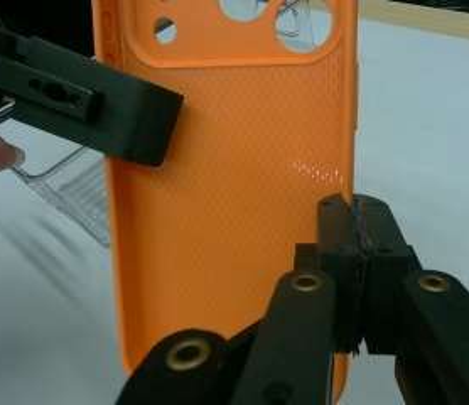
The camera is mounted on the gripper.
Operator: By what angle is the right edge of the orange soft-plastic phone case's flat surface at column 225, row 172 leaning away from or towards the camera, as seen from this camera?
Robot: 20° towards
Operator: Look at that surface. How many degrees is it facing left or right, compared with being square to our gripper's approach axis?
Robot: 6° left
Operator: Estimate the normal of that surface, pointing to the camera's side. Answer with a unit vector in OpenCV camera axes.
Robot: (-0.31, 0.10, -0.94)
